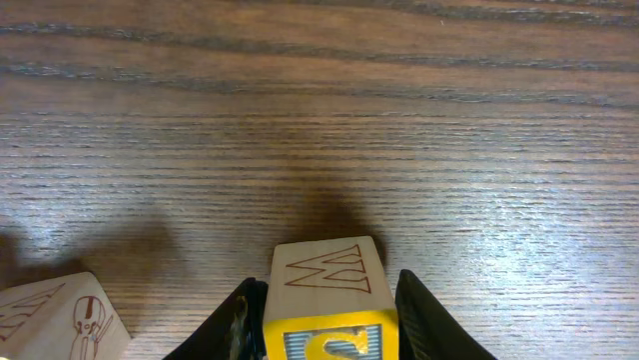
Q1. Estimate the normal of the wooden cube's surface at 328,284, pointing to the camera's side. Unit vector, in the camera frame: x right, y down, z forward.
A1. (-0.08, -0.90, -0.43)

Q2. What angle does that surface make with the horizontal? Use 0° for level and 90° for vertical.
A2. 85°

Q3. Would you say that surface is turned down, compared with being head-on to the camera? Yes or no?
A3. No

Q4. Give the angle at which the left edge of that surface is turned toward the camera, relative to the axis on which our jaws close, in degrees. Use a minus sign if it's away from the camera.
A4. -5

